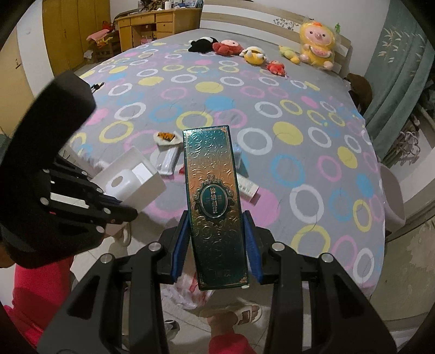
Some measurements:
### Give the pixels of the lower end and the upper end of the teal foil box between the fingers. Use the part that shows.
(225, 288) and (204, 127)

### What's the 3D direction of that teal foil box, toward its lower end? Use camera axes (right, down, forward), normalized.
(0.13, 0.96, -0.24)

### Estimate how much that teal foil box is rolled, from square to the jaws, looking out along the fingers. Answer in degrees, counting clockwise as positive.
-9

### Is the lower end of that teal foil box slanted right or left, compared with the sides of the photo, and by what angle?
Right by 8°

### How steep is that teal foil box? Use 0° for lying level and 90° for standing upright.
17°

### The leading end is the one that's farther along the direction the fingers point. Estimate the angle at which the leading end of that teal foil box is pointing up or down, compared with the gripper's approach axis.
Up by 61°

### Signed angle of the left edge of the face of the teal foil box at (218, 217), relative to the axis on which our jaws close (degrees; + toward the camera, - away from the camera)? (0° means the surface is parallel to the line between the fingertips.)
-1

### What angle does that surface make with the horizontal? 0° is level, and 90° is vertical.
20°

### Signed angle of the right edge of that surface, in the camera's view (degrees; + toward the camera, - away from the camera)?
0

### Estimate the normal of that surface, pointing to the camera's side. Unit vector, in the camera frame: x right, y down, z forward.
(-0.01, -0.23, -0.97)

